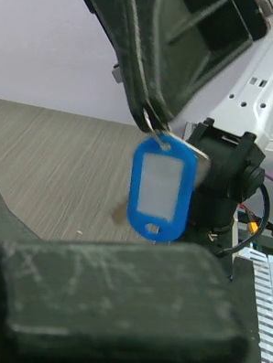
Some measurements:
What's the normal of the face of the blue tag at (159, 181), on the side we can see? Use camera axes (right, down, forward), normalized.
[-0.22, 0.27, -0.94]
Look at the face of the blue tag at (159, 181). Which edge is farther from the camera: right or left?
Left
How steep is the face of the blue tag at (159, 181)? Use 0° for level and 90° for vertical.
74°
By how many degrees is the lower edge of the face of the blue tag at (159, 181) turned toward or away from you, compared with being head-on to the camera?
16° away
